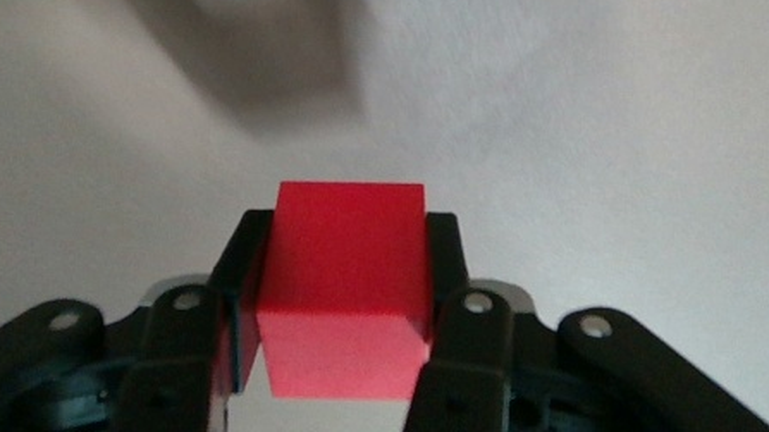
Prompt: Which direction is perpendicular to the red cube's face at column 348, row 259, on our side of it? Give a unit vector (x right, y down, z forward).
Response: [0.00, -0.62, -0.78]

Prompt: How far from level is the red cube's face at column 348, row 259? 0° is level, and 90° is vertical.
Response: 88°

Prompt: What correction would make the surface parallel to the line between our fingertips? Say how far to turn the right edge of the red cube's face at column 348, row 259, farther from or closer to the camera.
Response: turn it 1° closer to the camera

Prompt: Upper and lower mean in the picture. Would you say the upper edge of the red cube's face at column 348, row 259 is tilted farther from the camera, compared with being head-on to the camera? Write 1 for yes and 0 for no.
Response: 1

